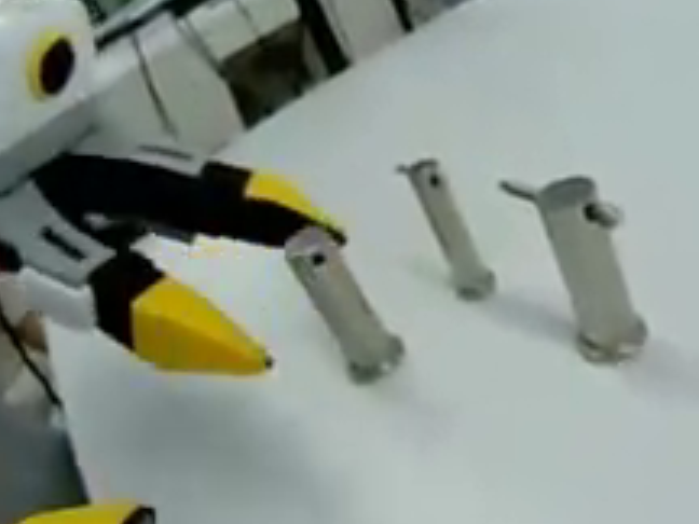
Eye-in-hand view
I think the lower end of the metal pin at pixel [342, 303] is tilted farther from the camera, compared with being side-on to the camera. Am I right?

Yep.

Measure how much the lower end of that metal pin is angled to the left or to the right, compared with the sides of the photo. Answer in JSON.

{"direction": "right", "degrees": 31}

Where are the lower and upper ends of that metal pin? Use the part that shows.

[385, 374] and [299, 232]

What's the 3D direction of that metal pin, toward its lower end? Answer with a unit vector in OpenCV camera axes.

(0.43, 0.76, 0.48)

